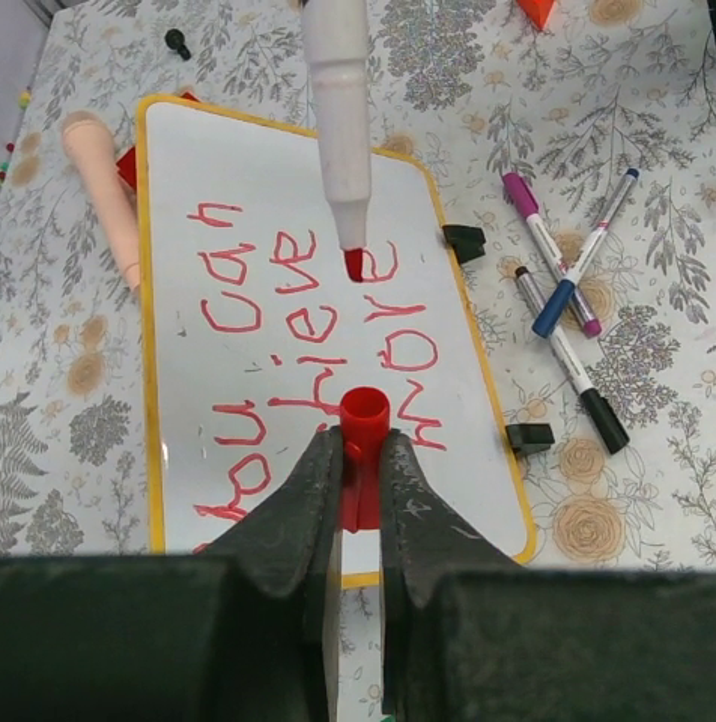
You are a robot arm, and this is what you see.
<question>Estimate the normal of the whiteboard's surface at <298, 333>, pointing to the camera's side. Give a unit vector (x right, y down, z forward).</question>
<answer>(0.44, -0.47, -0.76)</answer>
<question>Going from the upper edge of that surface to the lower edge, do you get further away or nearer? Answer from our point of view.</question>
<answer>Nearer.</answer>
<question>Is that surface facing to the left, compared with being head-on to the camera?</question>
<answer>No.</answer>
